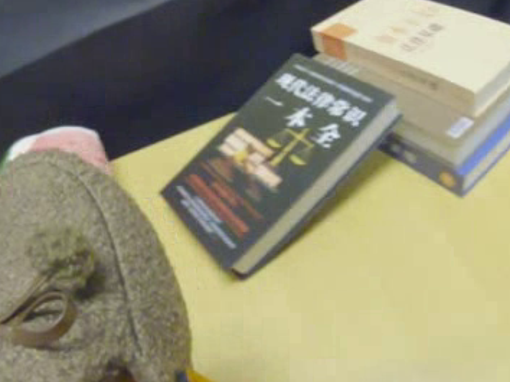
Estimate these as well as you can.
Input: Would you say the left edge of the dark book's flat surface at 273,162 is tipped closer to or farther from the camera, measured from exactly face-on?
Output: farther from the camera
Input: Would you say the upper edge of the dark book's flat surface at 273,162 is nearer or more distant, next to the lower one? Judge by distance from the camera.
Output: more distant
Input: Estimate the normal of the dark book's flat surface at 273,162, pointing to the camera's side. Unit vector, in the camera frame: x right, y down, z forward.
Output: (-0.47, -0.42, -0.78)
